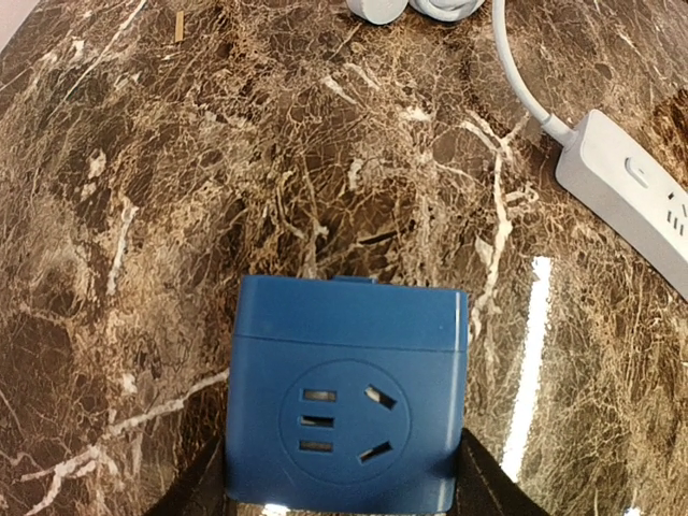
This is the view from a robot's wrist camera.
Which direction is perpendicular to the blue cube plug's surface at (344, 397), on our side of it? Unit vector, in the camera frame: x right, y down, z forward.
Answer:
[0.03, -0.23, -0.97]
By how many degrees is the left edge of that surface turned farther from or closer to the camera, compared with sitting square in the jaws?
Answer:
2 degrees closer.
